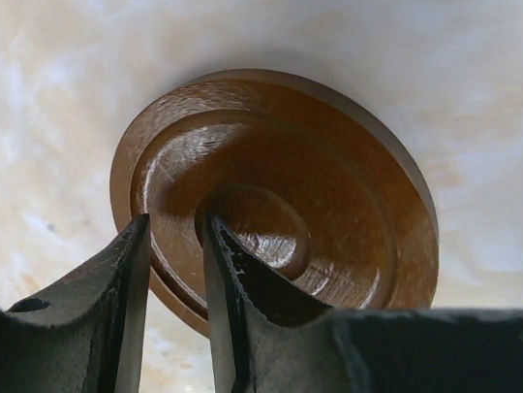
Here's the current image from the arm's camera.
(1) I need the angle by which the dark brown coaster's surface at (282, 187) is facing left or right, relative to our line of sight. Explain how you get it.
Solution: Normal (right, down, forward): [-0.32, 0.45, -0.83]
Result: Left by 18°
